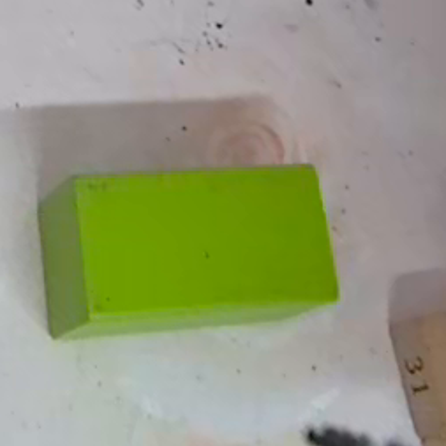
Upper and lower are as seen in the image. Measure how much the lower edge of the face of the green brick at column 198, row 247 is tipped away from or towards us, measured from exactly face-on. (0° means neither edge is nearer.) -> towards by 12°
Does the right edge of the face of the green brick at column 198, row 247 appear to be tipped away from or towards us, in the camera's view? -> away
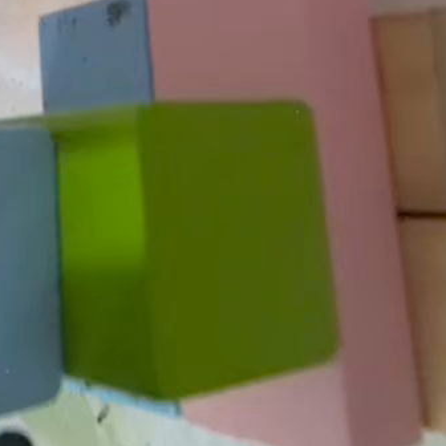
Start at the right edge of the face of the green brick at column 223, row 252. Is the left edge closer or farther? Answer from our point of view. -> closer
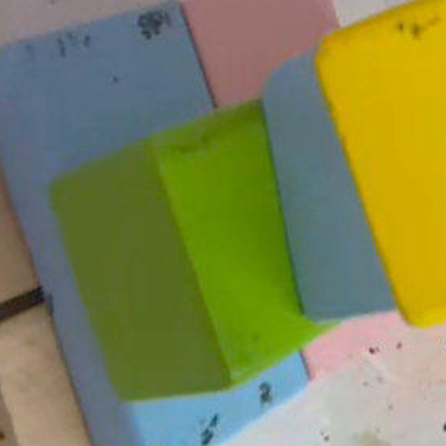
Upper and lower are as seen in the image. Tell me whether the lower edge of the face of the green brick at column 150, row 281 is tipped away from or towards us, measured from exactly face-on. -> away
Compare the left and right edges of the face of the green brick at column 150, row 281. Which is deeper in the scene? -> left
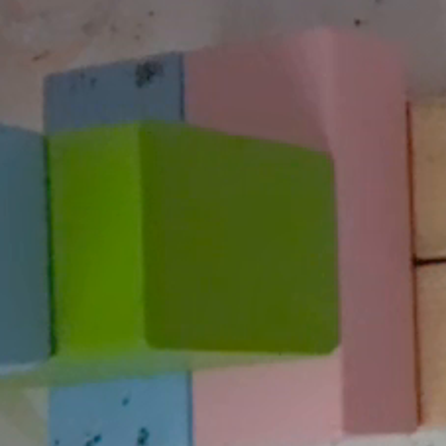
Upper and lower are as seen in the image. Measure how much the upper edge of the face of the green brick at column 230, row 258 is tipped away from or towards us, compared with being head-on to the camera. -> away by 8°
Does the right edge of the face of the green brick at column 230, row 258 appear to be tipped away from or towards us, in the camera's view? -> away
